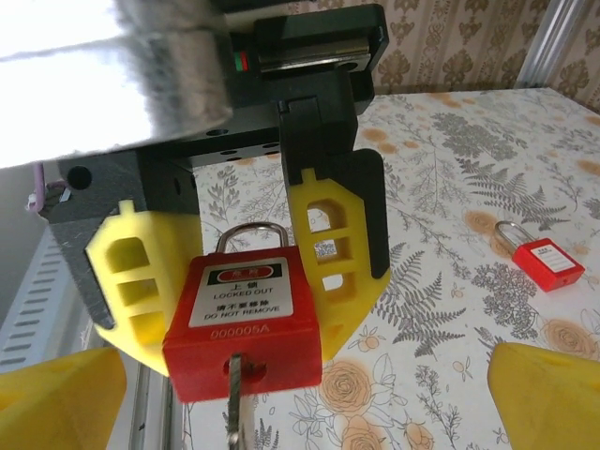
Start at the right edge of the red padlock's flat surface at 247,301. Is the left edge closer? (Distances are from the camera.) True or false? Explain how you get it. Normal (right, down, forward): x=-0.08, y=-0.89, z=-0.44
Result: false
